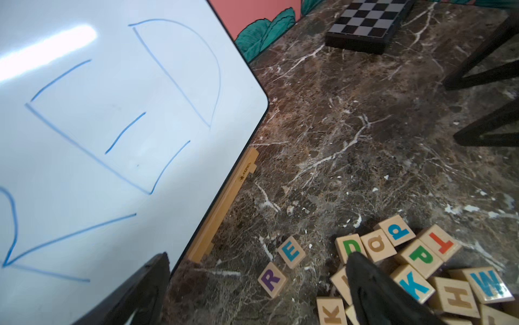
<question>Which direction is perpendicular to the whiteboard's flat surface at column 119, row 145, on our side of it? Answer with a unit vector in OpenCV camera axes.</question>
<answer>[0.70, 0.11, -0.71]</answer>
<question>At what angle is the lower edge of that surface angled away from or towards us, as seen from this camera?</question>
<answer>Away from us by 2°.</answer>
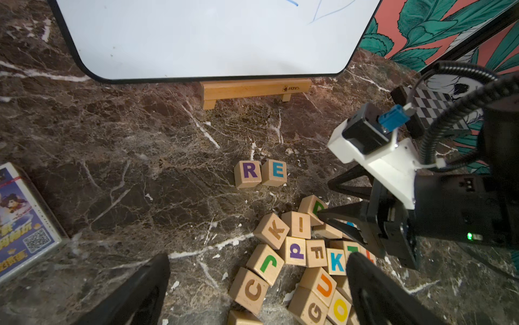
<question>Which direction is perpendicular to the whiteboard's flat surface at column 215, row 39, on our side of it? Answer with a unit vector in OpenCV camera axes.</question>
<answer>[0.48, 0.71, -0.52]</answer>
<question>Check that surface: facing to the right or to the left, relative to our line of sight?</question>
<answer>To the right.</answer>
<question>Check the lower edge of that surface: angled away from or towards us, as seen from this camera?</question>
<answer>Away from us.</answer>
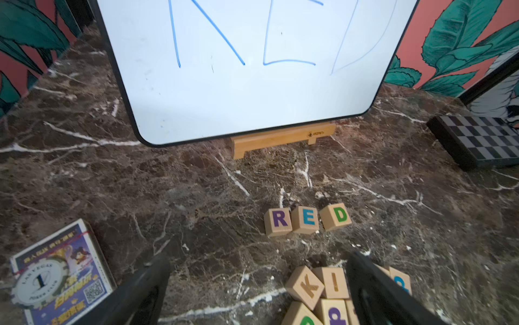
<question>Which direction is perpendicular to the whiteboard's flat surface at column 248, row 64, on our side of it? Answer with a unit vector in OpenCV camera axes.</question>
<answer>[0.41, 0.58, -0.70]</answer>
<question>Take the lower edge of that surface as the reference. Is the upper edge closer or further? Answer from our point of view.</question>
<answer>Closer.</answer>
